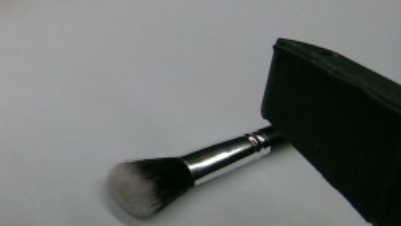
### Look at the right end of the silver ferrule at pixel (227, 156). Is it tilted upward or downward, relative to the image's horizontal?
up

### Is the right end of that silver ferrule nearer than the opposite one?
no

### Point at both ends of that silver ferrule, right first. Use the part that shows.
(270, 140) and (187, 171)

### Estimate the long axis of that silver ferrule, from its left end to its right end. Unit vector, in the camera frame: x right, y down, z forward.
[0.78, -0.29, 0.56]

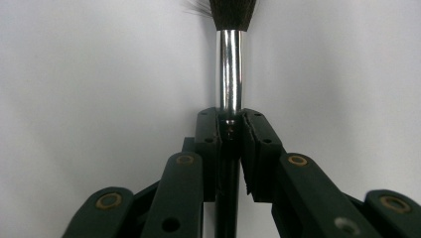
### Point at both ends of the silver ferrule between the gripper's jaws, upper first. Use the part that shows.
(232, 30) and (228, 121)

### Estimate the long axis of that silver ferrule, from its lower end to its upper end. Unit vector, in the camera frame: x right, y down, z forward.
[0.01, -0.95, -0.32]

